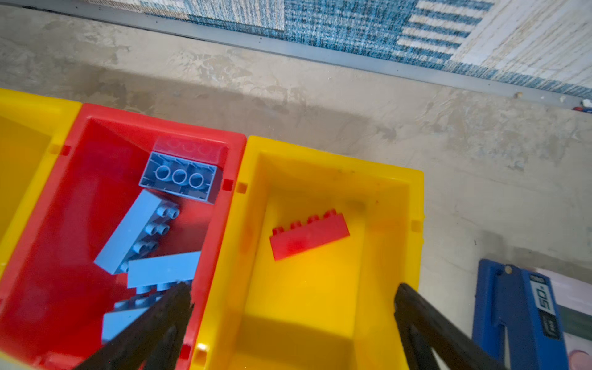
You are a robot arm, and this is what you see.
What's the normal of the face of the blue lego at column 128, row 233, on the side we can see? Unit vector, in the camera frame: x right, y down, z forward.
x=0.04, y=-0.22, z=-0.98
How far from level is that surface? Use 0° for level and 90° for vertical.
3 deg
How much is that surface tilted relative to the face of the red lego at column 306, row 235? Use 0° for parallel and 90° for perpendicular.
5 deg
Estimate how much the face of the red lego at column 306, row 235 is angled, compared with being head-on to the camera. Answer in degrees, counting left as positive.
-7
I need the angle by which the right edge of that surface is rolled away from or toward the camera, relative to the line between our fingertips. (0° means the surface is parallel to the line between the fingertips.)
3 deg away
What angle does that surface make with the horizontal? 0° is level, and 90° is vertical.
8 deg
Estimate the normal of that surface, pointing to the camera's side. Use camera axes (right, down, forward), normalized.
x=0.07, y=-0.13, z=-0.99
